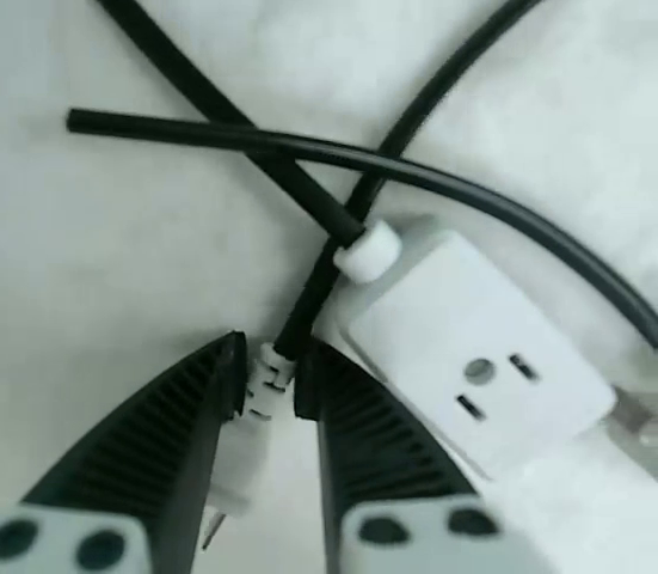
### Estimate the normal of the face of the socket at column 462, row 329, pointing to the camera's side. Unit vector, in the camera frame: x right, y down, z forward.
x=0.03, y=0.35, z=-0.94

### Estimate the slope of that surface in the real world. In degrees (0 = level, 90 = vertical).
2°.

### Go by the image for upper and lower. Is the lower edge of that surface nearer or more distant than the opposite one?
More distant.

